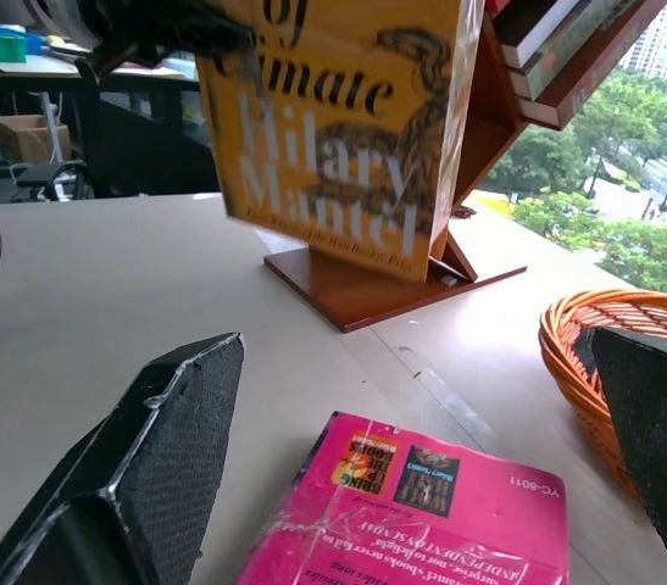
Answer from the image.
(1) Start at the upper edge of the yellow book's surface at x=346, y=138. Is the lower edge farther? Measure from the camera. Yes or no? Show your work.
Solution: Normal (right, down, forward): [-0.47, 0.63, -0.62]
Result: Yes.
